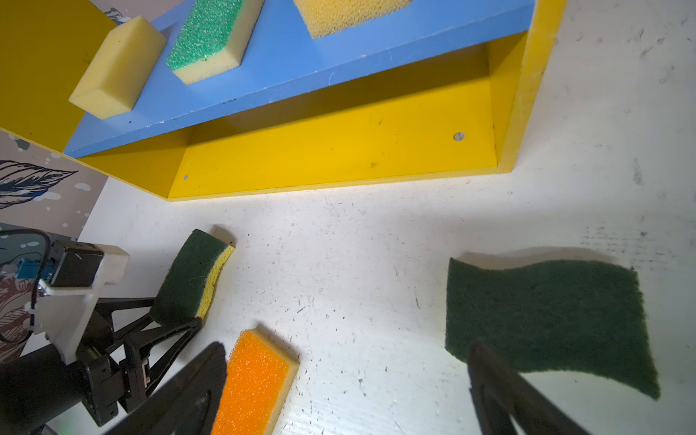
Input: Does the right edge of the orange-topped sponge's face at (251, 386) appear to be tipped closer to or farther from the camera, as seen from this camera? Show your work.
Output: Normal (right, down, forward): x=-0.38, y=-0.36, z=-0.85
Result: closer
